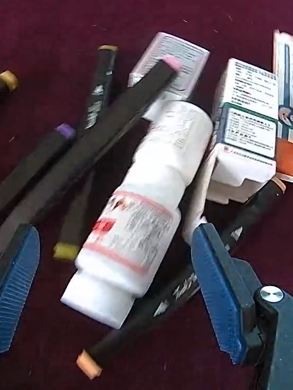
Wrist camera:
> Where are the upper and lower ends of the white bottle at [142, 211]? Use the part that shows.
[190, 103] and [90, 317]
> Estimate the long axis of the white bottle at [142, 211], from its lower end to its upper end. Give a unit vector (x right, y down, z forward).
[0.39, -0.83, 0.39]
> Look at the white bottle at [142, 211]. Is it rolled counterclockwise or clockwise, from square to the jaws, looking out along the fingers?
clockwise
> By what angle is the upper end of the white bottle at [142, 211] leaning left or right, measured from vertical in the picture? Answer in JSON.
{"direction": "right", "degrees": 25}
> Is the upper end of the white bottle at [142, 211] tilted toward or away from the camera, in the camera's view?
away
